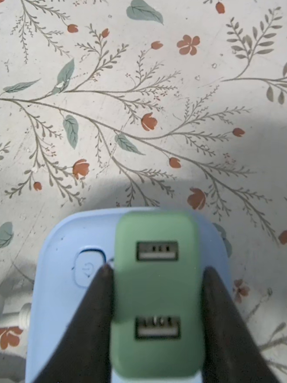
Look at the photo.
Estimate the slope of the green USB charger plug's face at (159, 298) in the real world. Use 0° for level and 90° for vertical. 9 degrees
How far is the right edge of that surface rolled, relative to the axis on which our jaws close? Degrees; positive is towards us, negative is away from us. 0
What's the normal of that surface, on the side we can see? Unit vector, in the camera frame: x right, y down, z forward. (-0.04, -0.16, -0.99)
